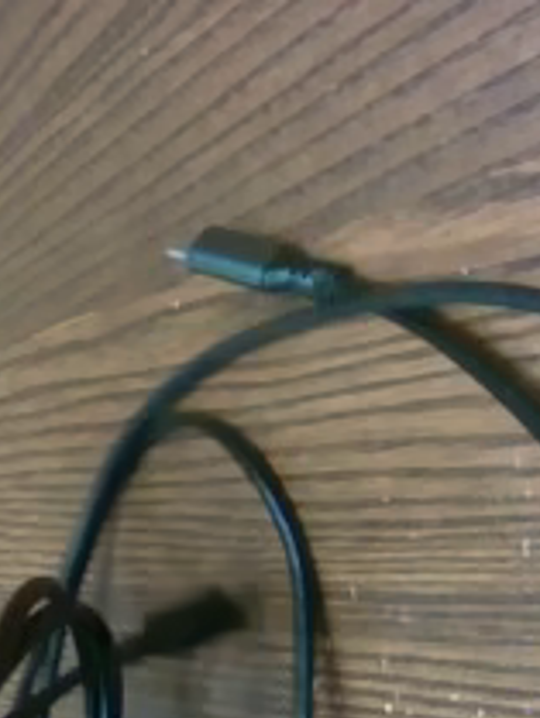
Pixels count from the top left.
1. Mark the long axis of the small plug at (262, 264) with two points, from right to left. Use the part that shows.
(354, 287) and (172, 242)
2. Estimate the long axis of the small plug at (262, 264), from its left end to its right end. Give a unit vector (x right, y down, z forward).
[0.73, 0.25, -0.63]
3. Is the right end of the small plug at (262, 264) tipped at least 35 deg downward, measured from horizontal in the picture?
no
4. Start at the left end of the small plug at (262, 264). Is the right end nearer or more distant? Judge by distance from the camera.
nearer
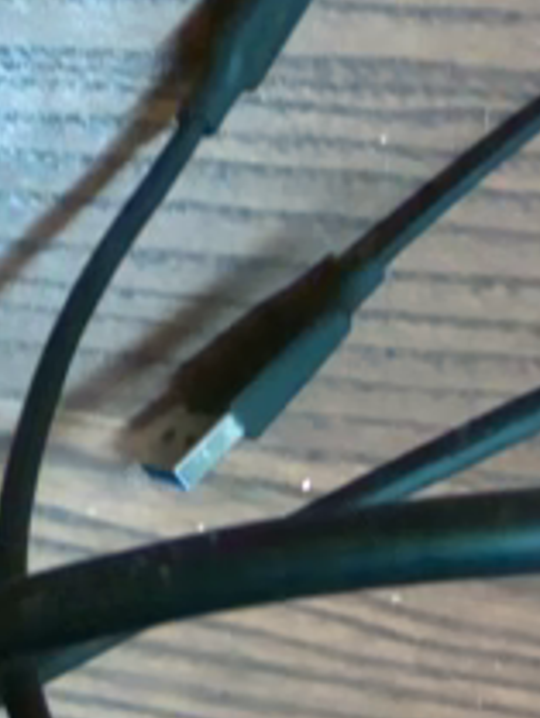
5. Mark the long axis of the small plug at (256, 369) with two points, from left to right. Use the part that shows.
(150, 472) and (365, 261)
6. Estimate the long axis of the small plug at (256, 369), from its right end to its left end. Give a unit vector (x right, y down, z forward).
[-0.67, 0.70, -0.24]
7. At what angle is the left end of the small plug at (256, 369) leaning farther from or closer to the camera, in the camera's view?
closer by 13 deg
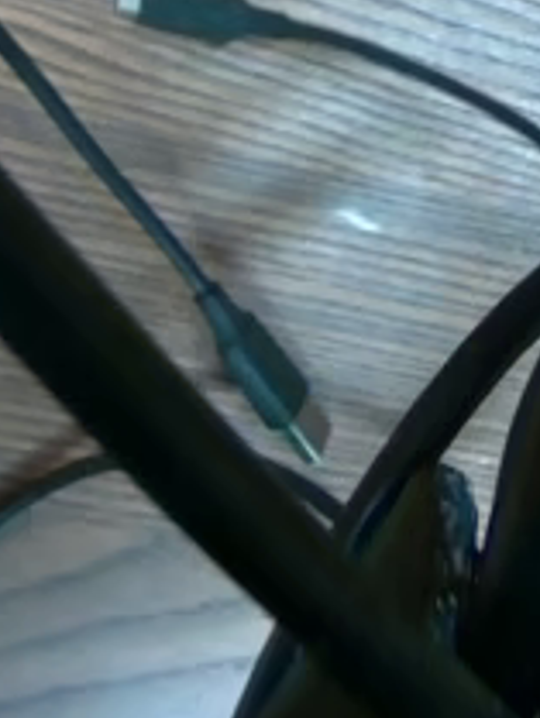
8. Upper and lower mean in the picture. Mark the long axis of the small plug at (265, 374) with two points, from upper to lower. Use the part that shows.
(206, 291) and (324, 456)
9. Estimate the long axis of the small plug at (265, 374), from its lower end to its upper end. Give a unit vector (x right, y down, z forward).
[-0.57, -0.80, -0.19]
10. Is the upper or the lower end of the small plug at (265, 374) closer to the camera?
upper
